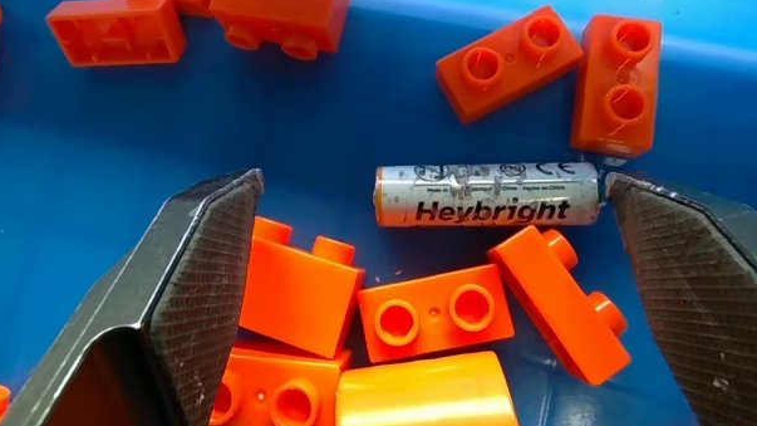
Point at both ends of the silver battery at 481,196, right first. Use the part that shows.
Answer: 600,193 and 373,198
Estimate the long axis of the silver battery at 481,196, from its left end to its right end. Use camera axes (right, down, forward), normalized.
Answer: (1.00, -0.02, 0.00)
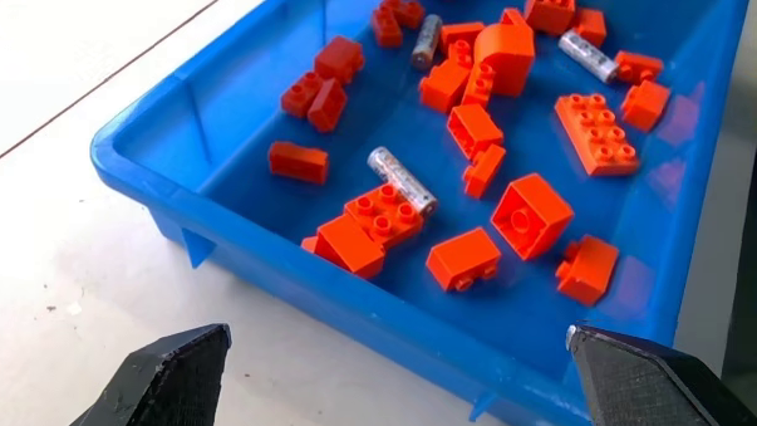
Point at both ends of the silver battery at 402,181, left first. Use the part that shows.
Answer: 371,152 and 433,210
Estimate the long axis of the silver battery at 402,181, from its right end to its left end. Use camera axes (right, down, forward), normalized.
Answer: (-0.64, -0.63, 0.44)
